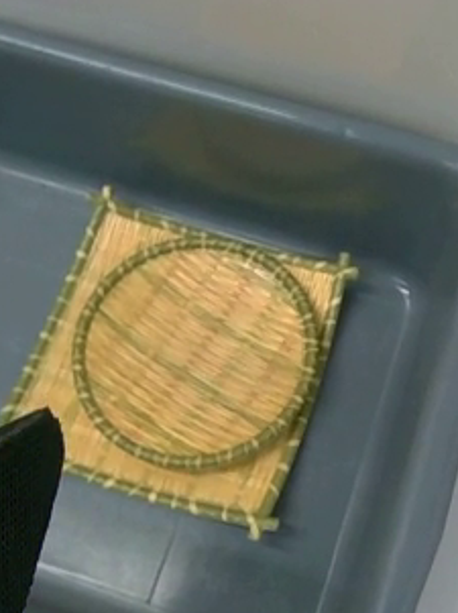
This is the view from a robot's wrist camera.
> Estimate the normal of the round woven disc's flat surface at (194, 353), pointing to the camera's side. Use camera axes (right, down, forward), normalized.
(-0.11, -0.38, -0.92)
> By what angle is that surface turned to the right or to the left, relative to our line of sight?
9 degrees left
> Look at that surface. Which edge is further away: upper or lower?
Upper
